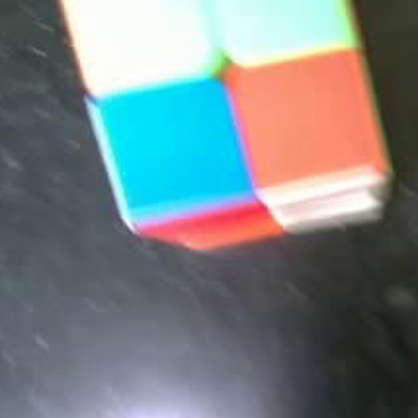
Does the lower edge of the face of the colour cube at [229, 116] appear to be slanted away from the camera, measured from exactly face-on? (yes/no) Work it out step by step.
Normal (right, down, forward): (-0.24, -0.17, -0.96)
Result: no
